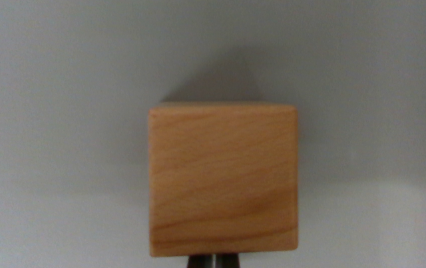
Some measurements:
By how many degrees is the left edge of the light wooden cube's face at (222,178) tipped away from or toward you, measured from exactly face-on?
toward by 4 degrees
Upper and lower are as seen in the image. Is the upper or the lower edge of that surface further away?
lower
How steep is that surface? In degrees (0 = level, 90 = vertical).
3 degrees
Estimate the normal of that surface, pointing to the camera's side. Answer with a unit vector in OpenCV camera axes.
x=0.04, y=0.09, z=-1.00
